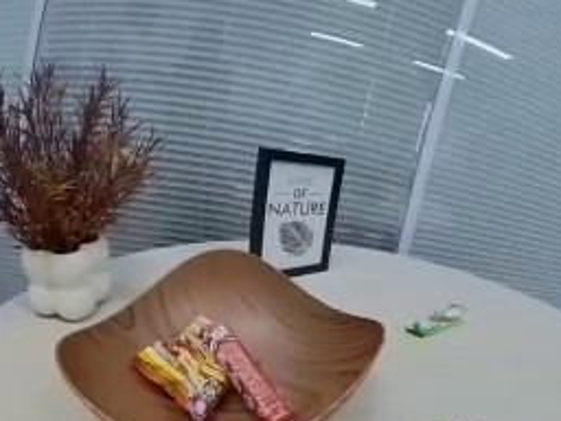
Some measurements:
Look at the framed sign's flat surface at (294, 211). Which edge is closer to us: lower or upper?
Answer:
The upper edge
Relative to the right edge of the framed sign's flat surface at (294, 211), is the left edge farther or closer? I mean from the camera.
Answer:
Closer
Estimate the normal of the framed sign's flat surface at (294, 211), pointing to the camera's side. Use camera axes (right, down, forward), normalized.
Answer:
[0.52, 0.24, -0.82]
